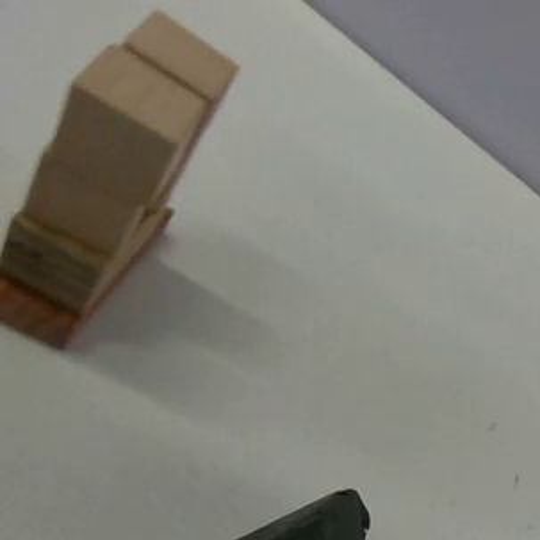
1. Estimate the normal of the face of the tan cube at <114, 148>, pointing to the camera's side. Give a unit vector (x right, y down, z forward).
x=-0.26, y=0.59, z=-0.77
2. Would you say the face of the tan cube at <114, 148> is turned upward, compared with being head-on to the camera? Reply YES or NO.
NO
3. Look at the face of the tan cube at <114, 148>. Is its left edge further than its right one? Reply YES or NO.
YES
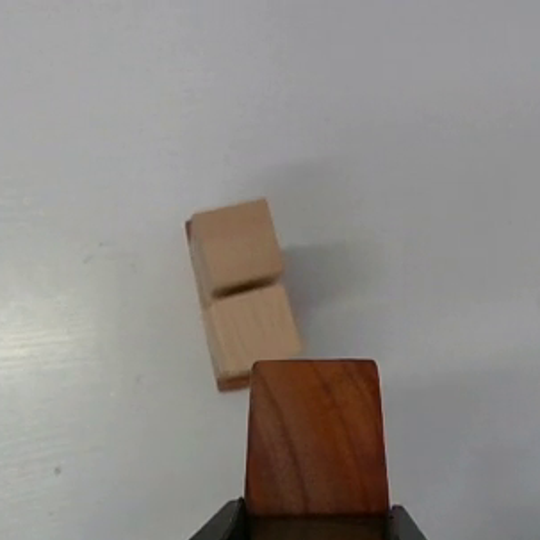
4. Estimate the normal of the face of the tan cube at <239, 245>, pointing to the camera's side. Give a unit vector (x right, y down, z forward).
x=0.10, y=-0.14, z=-0.98
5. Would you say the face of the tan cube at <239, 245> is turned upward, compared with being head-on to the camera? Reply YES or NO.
YES
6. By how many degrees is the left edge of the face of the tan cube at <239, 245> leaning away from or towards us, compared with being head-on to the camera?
Towards by 4 degrees
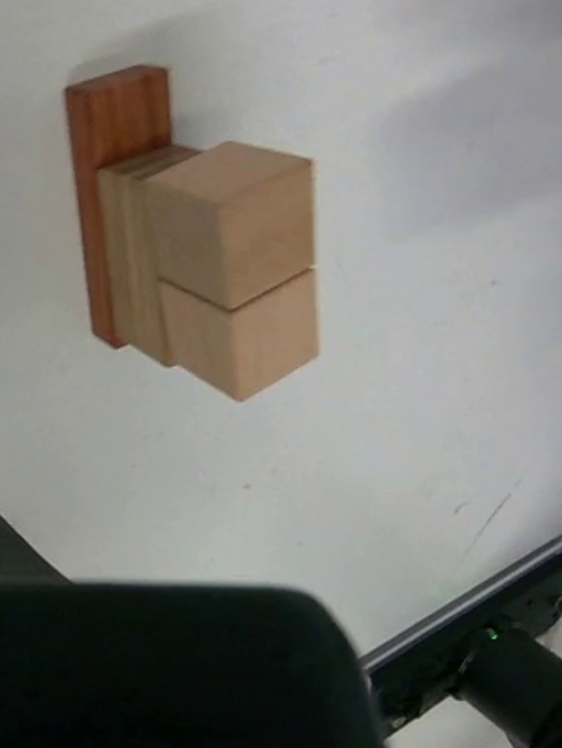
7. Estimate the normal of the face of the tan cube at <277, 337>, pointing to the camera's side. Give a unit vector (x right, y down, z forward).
x=0.70, y=0.40, z=-0.59
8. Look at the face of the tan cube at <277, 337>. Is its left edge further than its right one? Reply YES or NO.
NO
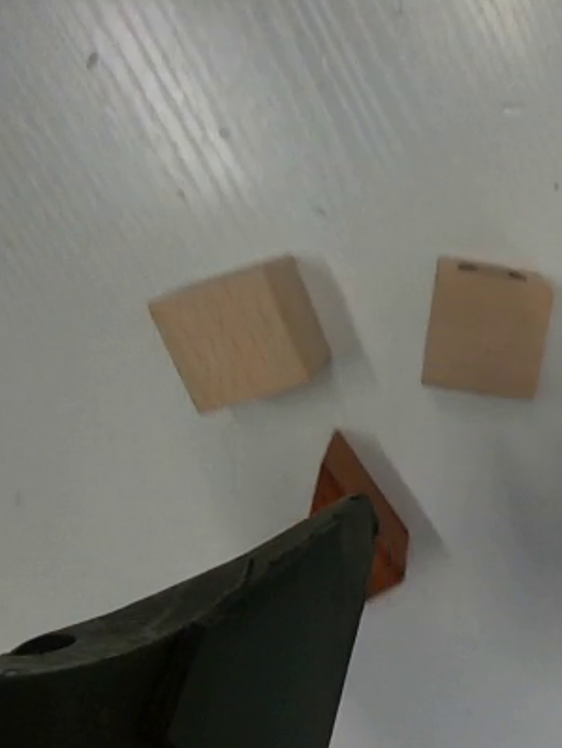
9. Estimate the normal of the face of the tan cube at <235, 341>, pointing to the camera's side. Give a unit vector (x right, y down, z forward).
x=-0.21, y=0.26, z=-0.94
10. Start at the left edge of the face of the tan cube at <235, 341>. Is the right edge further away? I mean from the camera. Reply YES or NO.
NO
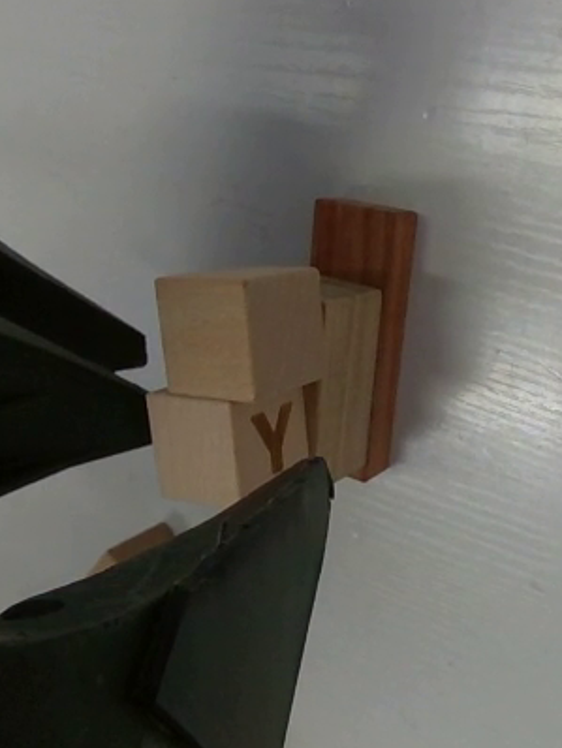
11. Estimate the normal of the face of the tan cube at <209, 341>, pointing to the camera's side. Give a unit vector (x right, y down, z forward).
x=-0.64, y=0.18, z=-0.75
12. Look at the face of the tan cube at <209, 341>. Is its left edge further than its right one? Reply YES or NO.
YES
